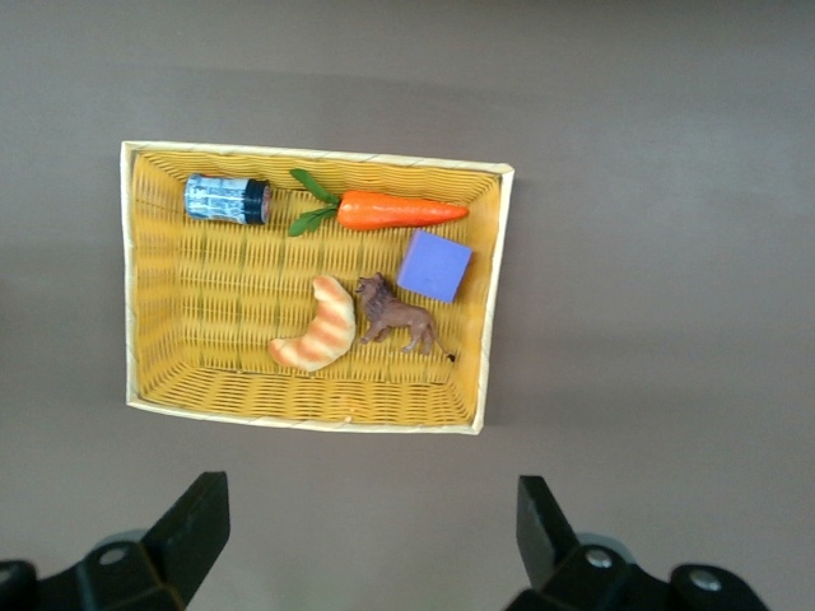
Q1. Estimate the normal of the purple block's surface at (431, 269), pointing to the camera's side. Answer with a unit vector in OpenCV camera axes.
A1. (0.02, 0.14, -0.99)

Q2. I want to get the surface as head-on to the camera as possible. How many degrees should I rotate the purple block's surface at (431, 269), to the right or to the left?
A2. turn it 4 degrees to the left

